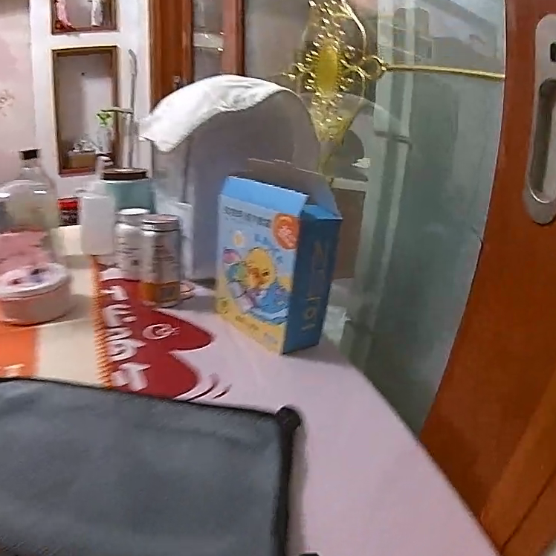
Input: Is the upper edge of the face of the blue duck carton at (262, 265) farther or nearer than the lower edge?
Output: Nearer.
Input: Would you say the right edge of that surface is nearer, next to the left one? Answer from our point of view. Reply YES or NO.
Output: YES
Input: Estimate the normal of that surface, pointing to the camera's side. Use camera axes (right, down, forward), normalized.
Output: x=-0.71, y=0.13, z=-0.69
